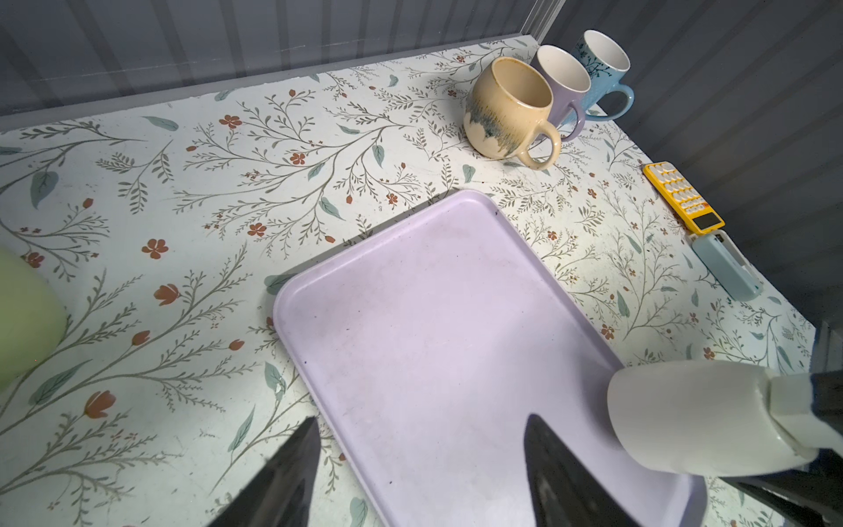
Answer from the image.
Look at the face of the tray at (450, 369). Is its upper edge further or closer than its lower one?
Further
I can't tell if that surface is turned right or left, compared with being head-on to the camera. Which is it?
Right
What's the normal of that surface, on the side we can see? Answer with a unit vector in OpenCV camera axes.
[0.30, -0.43, -0.85]
